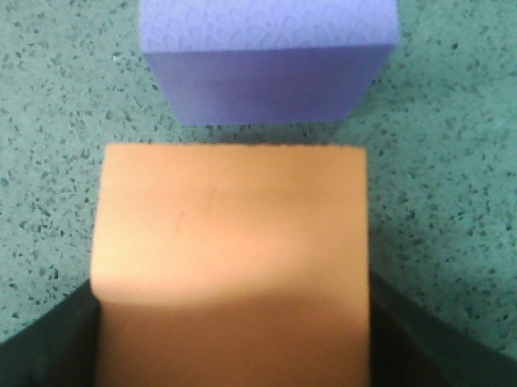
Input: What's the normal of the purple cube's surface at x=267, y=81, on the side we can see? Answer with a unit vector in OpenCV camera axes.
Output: (0.00, 0.99, -0.15)
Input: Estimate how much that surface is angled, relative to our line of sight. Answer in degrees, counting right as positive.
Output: 3
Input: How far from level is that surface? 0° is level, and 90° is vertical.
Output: 89 degrees
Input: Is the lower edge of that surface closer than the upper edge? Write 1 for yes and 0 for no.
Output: 0
